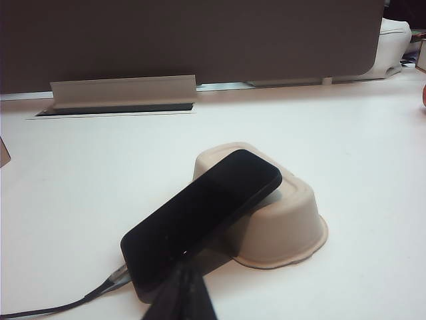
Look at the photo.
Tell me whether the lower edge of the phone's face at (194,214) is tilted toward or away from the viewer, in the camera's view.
Toward the viewer.
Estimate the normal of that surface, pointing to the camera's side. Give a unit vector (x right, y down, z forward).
(-0.37, -0.69, -0.62)
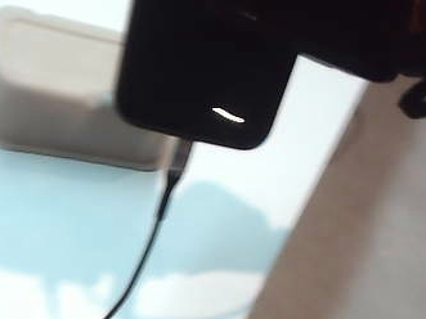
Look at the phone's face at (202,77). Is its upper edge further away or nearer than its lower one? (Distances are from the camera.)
Nearer.
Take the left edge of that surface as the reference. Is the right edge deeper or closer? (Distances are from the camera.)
Deeper.
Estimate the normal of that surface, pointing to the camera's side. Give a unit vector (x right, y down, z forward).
(0.29, 0.29, -0.91)
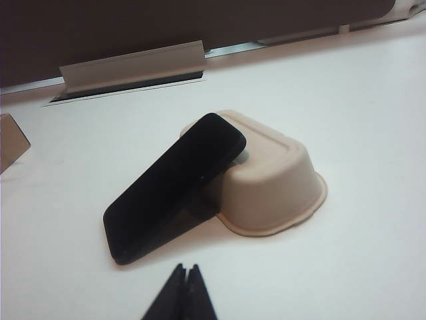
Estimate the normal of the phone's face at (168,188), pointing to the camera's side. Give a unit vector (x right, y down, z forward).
(-0.51, -0.51, -0.69)
